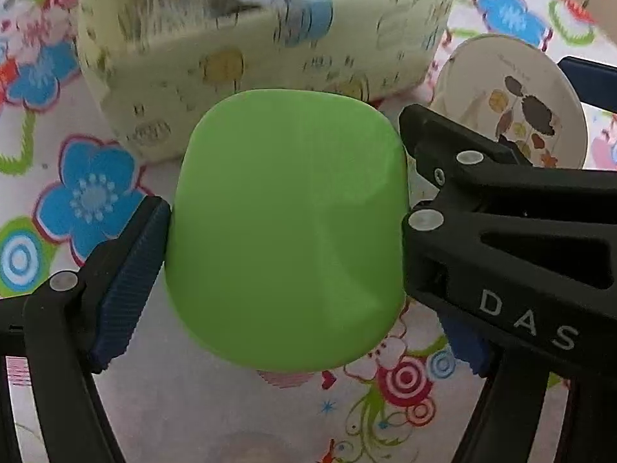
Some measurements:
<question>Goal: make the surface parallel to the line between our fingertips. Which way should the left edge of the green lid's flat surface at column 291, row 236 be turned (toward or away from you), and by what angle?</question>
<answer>turn it 2° toward me</answer>
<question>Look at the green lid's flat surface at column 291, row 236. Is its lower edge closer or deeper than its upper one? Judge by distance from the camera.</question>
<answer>closer</answer>
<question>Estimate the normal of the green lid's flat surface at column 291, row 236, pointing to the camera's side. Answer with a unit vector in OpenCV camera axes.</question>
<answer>x=0.04, y=-0.21, z=-0.98</answer>
